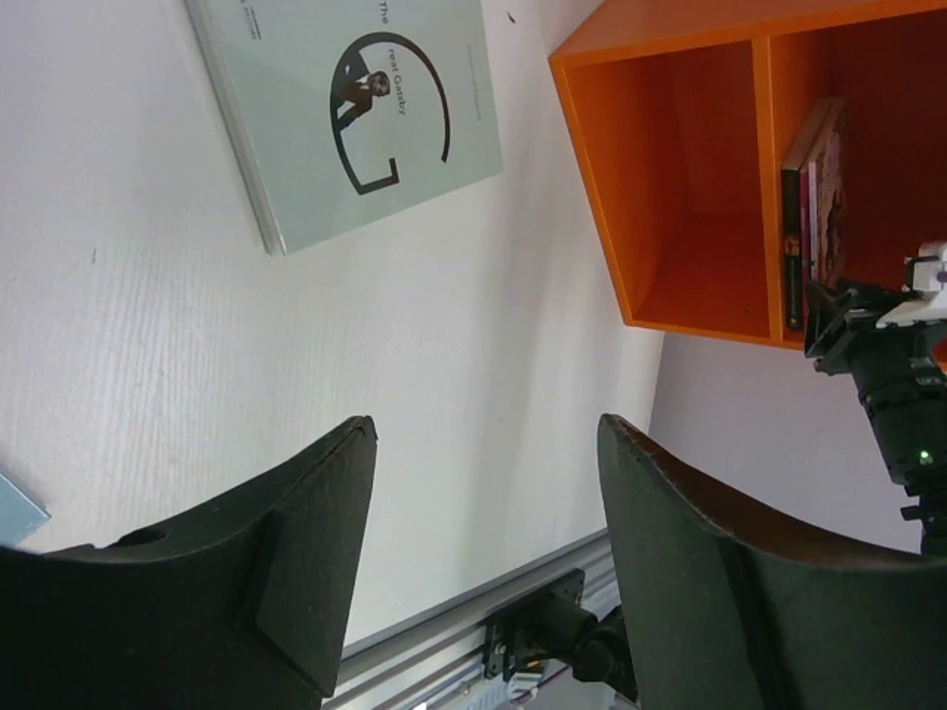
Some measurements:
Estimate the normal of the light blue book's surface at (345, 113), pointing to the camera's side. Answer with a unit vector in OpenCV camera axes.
[0.75, 0.18, -0.63]
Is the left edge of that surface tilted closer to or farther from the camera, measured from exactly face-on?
closer
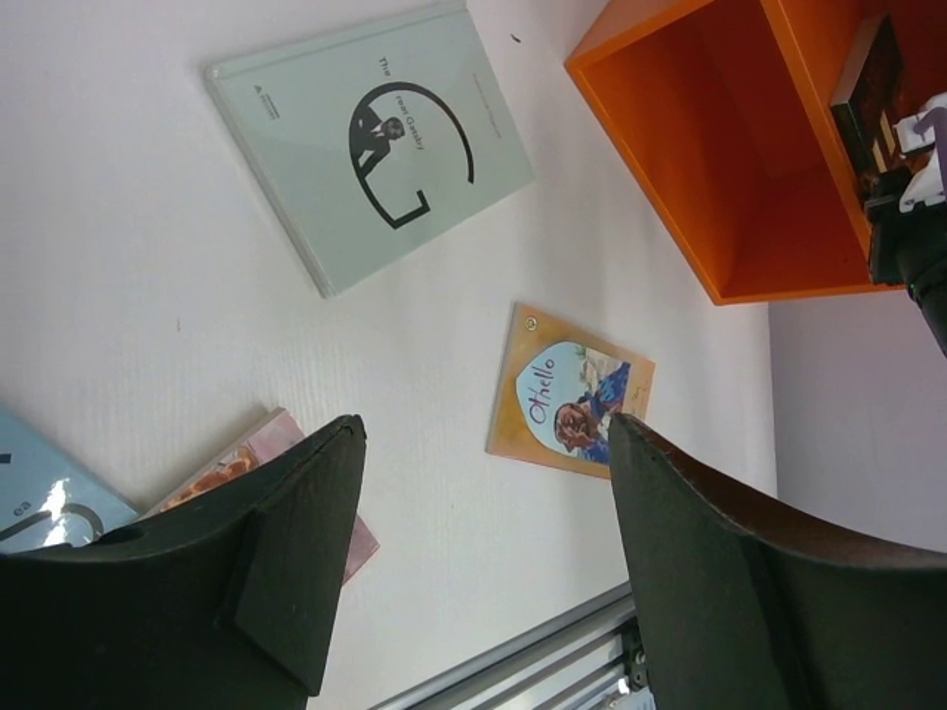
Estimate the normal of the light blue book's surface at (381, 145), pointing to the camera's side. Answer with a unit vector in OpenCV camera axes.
[0.61, -0.02, -0.79]
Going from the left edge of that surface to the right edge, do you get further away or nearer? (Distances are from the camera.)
further away
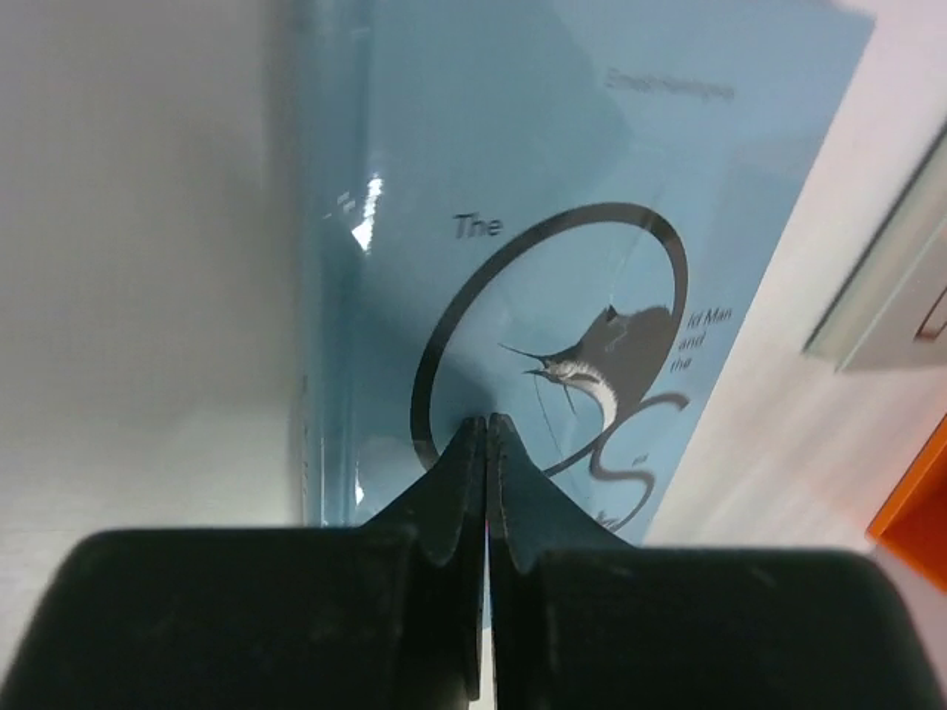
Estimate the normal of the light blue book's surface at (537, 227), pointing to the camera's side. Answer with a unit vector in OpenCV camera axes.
[0.52, 0.52, -0.68]
